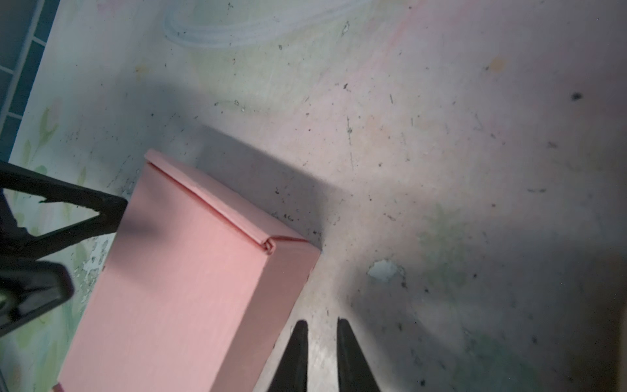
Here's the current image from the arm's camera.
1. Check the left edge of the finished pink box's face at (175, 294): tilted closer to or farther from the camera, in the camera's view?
farther
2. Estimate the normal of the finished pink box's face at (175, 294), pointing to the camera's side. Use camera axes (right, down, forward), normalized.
(-0.39, -0.16, -0.91)
